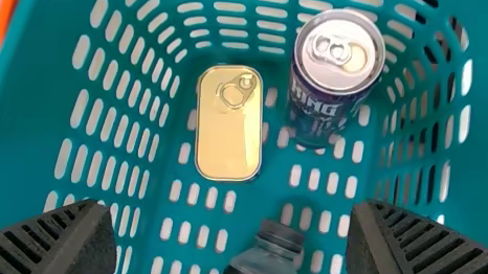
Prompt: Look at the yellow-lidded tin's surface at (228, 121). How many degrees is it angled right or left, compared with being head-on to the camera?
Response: left by 6 degrees

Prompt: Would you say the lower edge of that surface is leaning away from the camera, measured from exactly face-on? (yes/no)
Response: no

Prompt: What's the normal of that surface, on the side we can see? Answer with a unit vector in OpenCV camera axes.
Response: [-0.06, -0.22, -0.97]

